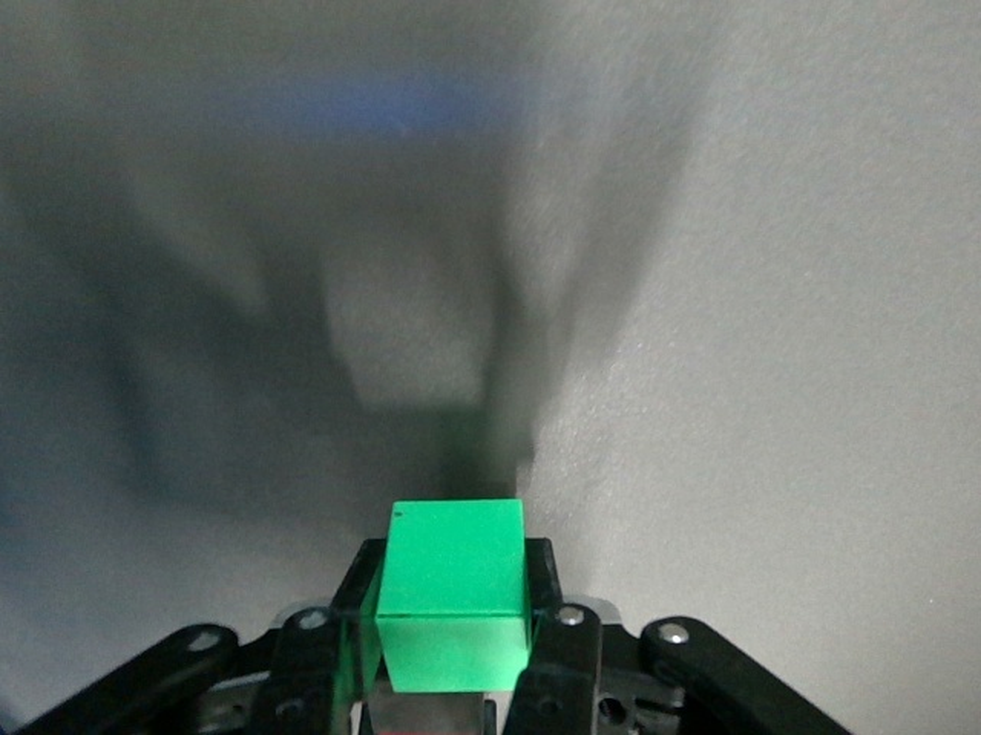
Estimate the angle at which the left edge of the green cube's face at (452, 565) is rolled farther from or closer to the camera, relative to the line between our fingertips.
Closer to the camera by 2 degrees
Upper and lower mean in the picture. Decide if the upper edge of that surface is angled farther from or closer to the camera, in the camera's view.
Farther from the camera
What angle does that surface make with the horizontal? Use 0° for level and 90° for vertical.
89 degrees
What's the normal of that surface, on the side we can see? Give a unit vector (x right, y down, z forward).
[0.01, -0.83, -0.55]
